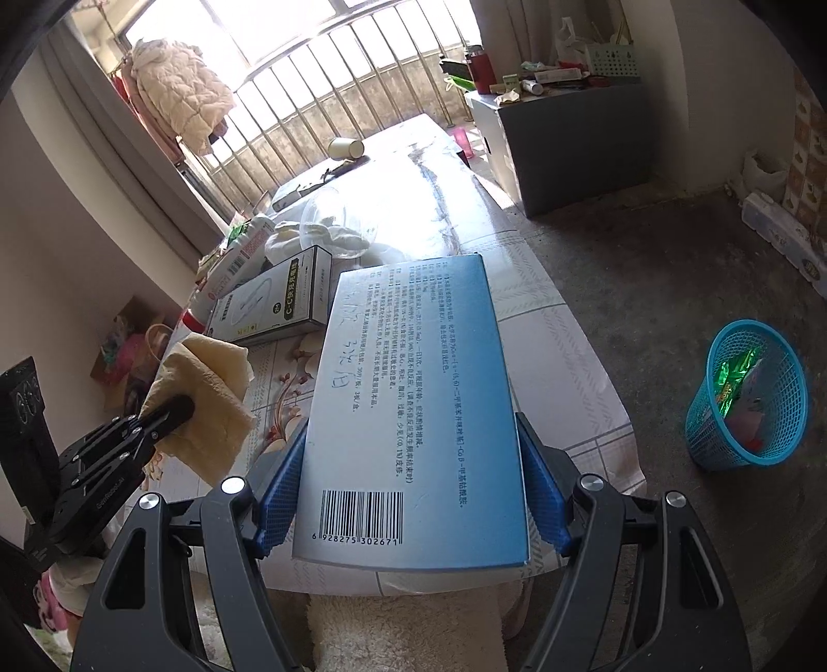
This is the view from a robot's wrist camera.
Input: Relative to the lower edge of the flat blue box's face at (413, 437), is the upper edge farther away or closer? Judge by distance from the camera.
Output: farther away
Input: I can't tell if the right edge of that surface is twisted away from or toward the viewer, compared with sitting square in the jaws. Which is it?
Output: toward
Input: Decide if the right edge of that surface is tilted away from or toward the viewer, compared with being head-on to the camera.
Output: toward
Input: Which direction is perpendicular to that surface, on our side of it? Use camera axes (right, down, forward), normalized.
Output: [-0.17, -0.63, -0.76]
